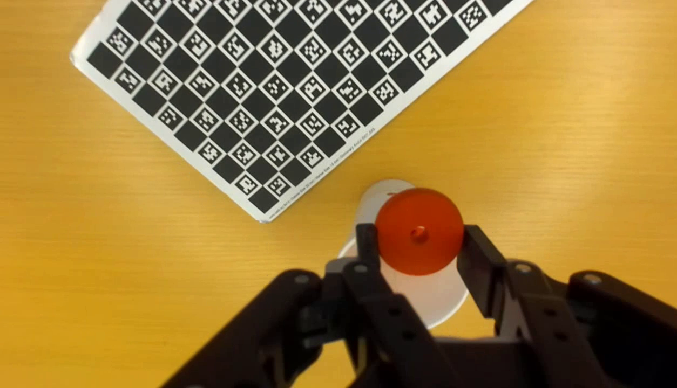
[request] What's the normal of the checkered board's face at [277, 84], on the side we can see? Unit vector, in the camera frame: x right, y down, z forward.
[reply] [-0.03, 0.45, -0.89]
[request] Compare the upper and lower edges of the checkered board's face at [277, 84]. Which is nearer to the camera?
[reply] upper
